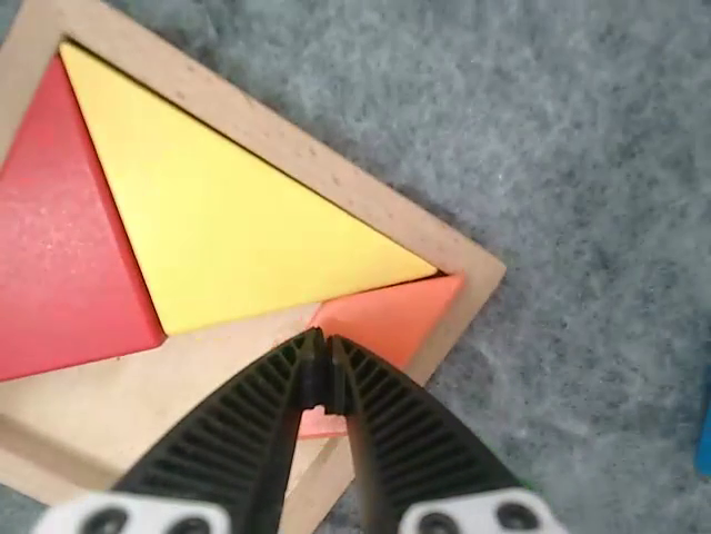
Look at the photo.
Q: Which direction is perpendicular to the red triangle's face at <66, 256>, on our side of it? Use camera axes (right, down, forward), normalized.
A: (0.00, 0.26, -0.97)
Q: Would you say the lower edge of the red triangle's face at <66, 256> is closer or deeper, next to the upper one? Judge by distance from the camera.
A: deeper
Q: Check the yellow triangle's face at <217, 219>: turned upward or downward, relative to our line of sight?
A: down
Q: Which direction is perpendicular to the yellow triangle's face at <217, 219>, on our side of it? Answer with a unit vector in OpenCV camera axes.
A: (0.01, 0.27, -0.96)
